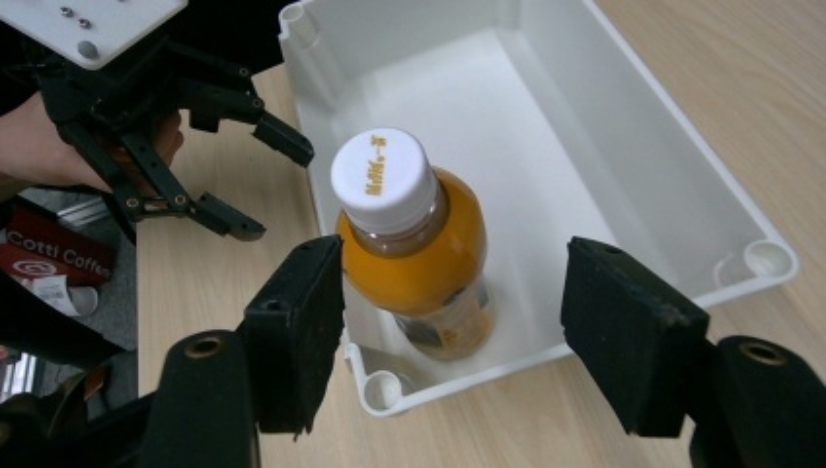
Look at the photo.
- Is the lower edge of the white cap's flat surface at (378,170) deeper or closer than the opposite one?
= closer
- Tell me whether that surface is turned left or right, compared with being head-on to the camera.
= left
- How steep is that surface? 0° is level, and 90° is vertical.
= 1 degree
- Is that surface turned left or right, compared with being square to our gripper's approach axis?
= left
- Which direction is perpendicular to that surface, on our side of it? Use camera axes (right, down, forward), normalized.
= [-0.17, -0.41, -0.89]
